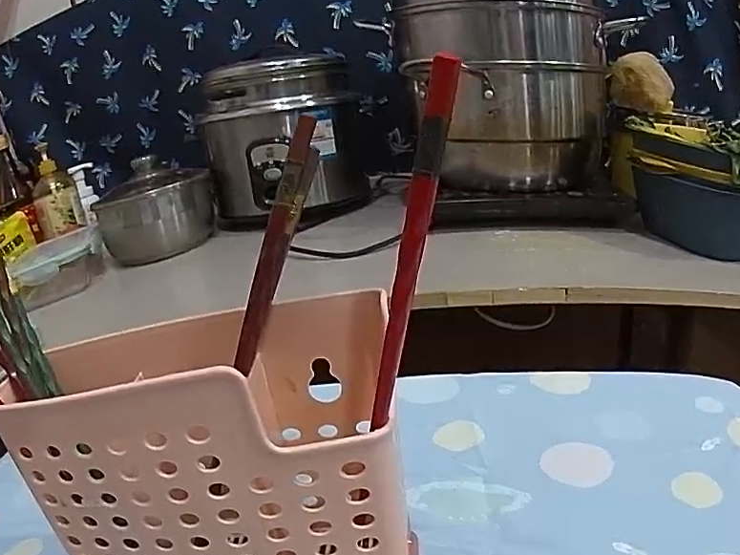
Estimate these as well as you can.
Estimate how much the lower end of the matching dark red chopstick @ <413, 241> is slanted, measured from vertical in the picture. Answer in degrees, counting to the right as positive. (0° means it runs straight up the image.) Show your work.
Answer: Ends: lower <376, 432>; upper <449, 54>
Result: -11
